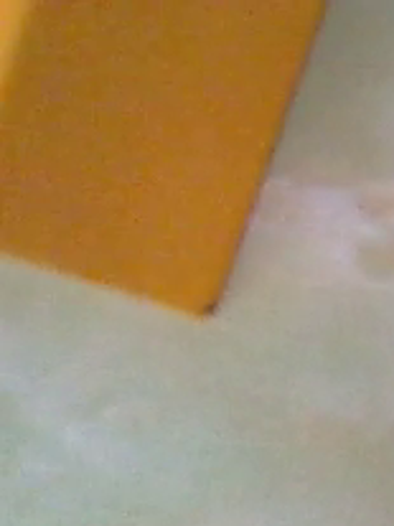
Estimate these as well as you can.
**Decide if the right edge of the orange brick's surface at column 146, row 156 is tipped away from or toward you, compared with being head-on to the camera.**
away

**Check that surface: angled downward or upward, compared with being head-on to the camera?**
down

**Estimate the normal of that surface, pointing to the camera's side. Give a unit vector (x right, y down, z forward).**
x=0.80, y=0.32, z=-0.51

